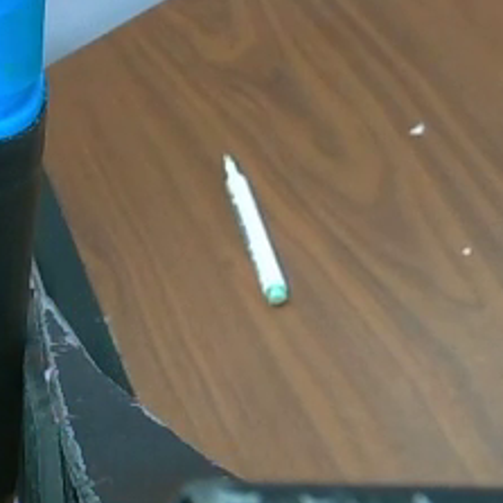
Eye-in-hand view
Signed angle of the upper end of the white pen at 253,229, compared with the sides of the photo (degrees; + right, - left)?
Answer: -20
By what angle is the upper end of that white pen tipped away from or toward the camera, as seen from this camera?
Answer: 37 degrees away from the camera
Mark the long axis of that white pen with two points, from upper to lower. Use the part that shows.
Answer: 227,155 and 280,304
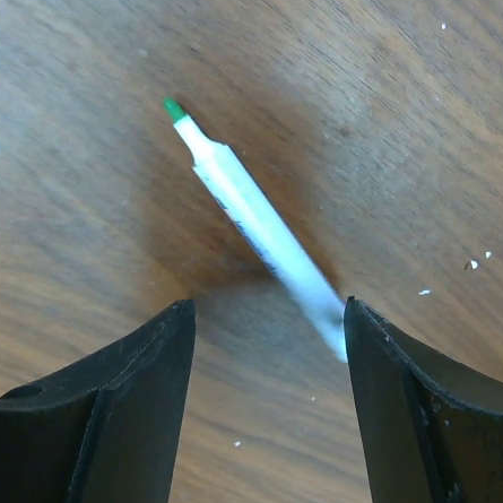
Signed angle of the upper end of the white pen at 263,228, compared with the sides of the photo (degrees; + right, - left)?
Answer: -37
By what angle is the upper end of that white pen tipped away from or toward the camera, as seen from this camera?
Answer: 21 degrees toward the camera
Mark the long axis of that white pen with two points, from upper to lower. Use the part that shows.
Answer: 165,98 and 357,352
